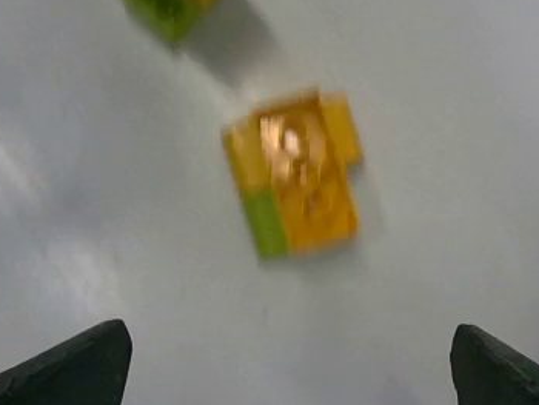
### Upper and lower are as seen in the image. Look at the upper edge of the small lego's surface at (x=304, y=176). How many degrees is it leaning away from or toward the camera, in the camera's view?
away by 8°

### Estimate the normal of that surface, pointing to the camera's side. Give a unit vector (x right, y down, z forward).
[-0.04, -0.09, -1.00]

